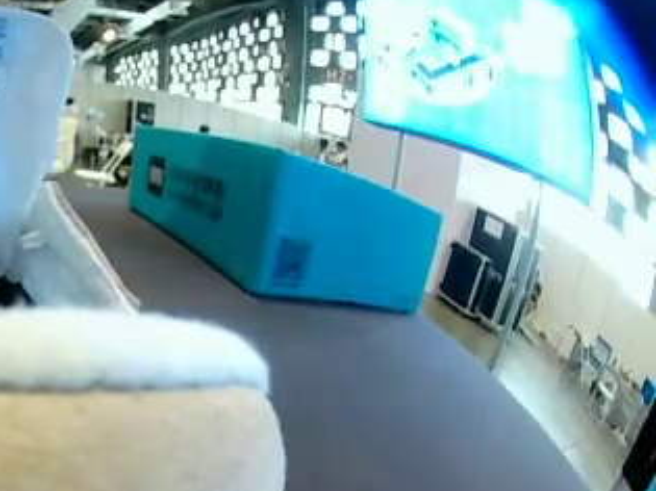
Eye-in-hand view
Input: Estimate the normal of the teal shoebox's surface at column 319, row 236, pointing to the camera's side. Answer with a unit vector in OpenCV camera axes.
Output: [0.66, 0.32, -0.68]
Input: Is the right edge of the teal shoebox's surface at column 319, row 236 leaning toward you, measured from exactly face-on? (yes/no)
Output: no
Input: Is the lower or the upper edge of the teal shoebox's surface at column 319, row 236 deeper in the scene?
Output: lower
